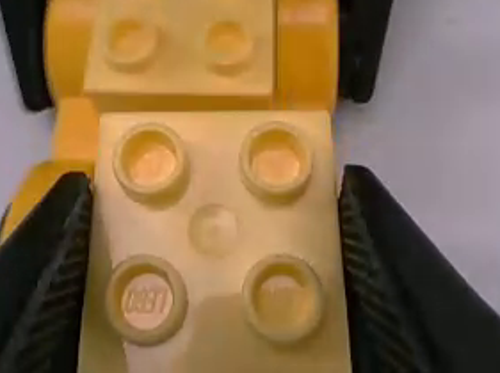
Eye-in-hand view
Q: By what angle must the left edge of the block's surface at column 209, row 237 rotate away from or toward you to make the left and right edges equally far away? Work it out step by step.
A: Normal (right, down, forward): (0.06, -0.24, -0.97)
Result: 0 deg.
